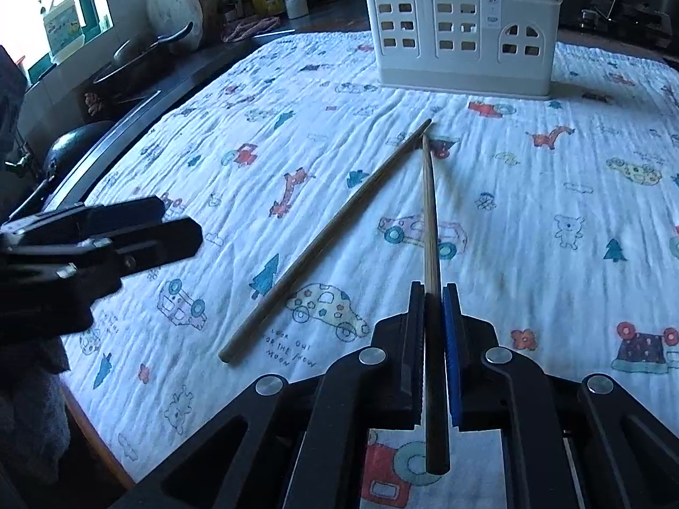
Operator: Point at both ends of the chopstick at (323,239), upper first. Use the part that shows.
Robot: (432,121) and (222,361)
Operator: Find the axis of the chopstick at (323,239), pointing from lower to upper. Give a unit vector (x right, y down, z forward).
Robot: [0.60, -0.72, 0.35]
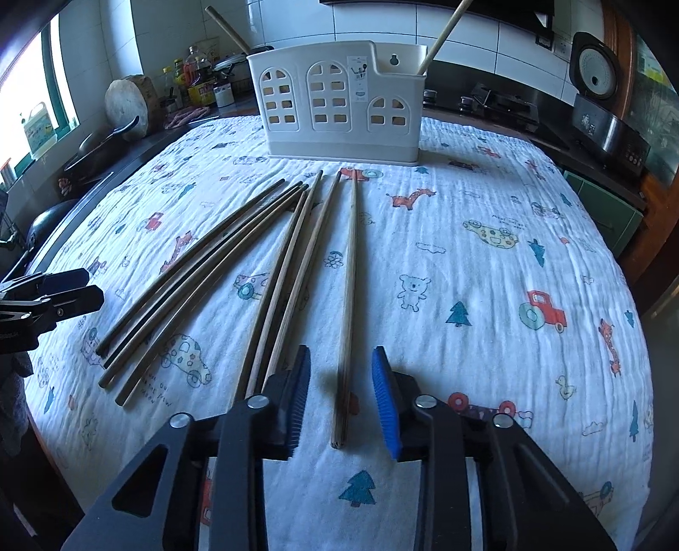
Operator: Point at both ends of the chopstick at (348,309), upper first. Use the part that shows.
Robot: (355,169) and (338,448)
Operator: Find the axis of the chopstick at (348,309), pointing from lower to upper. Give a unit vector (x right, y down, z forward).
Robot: [0.07, -0.78, 0.63]
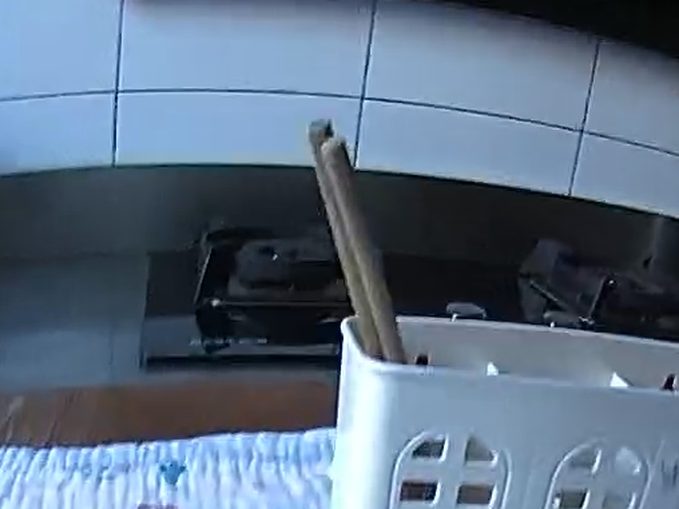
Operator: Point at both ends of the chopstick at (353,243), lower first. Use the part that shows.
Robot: (387,367) and (318,120)
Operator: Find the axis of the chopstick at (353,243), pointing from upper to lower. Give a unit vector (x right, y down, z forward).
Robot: [0.23, 0.80, 0.55]
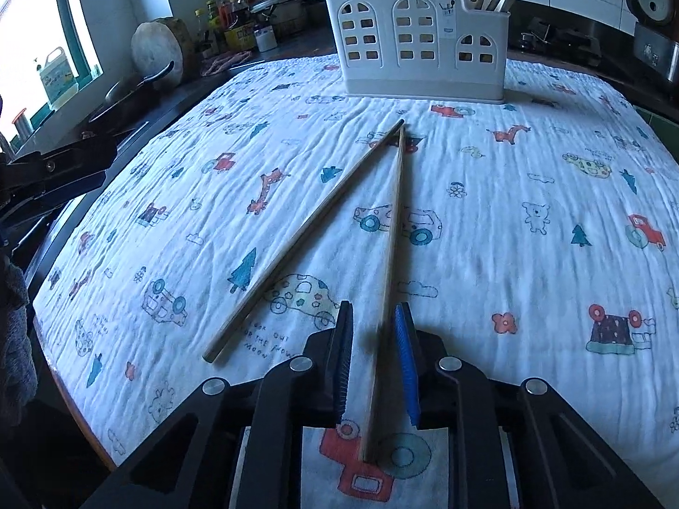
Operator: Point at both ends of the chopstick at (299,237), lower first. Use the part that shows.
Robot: (206,361) and (402,119)
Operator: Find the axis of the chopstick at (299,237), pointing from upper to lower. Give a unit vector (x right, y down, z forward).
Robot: [-0.53, 0.75, -0.40]
